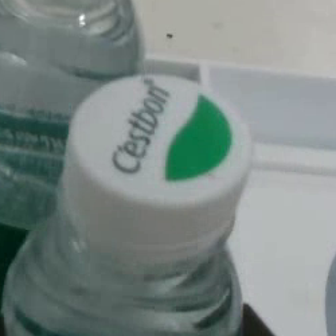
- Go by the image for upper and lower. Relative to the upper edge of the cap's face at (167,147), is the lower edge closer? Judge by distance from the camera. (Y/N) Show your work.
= Normal (right, down, forward): x=0.15, y=-0.64, z=-0.75
Result: Y
